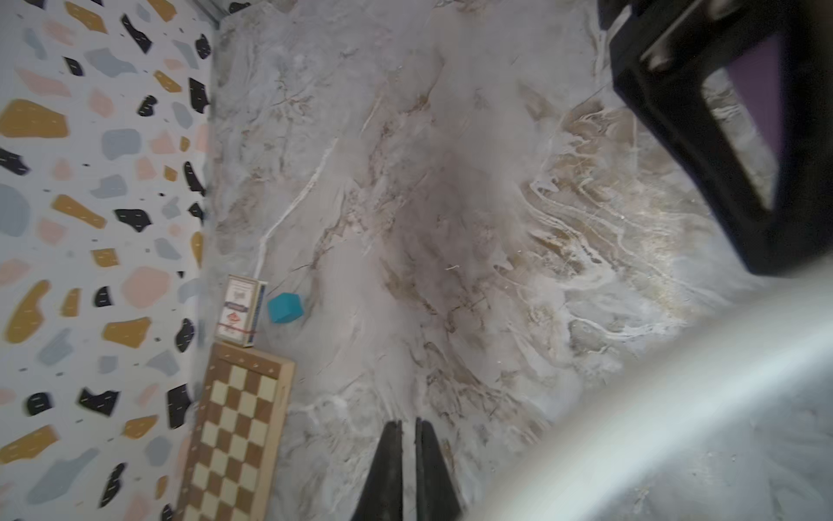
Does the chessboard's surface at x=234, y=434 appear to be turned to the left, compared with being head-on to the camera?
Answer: yep
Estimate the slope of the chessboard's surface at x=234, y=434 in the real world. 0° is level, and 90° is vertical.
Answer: 1°
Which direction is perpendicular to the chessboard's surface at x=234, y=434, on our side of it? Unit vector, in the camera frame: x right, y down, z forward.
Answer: x=-0.28, y=-0.17, z=-0.95
